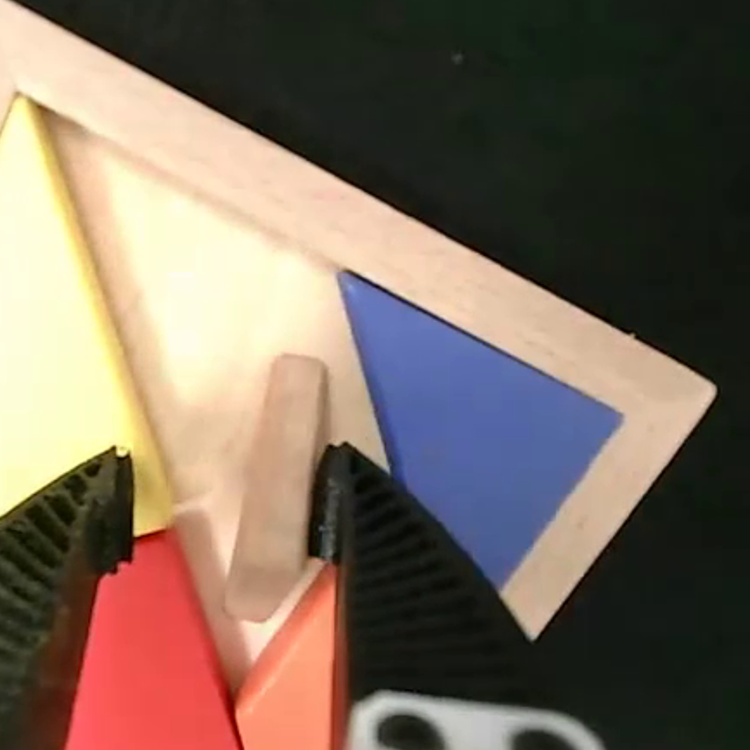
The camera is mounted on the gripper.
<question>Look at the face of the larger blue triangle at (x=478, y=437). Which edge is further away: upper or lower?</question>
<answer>Lower.</answer>
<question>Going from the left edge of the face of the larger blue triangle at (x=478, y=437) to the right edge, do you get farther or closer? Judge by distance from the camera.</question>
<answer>Farther.</answer>
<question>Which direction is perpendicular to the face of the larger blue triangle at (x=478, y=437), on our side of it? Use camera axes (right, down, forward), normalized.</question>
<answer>(0.18, 0.24, -0.95)</answer>
